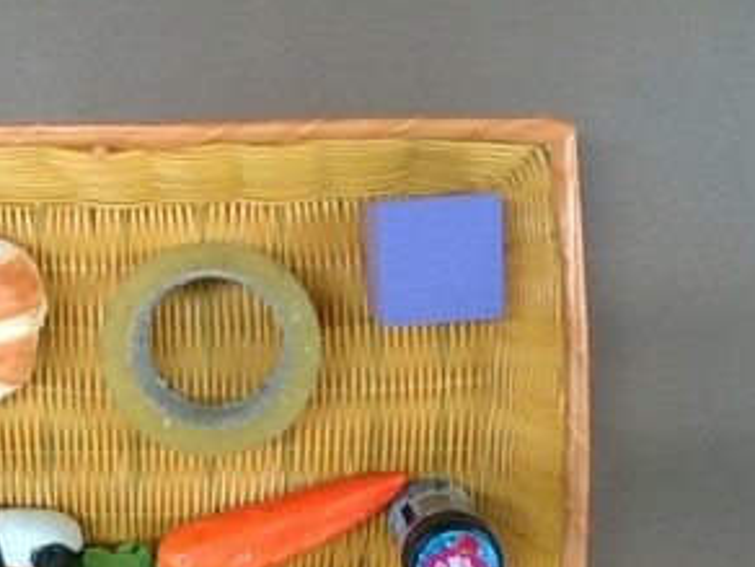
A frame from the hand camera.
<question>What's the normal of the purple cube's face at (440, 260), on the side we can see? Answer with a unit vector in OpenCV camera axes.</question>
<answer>[0.12, 0.08, -0.99]</answer>
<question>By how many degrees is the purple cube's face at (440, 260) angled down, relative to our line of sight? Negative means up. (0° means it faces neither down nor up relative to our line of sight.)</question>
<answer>3</answer>
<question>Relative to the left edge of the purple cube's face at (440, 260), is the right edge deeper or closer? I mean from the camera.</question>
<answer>Deeper</answer>
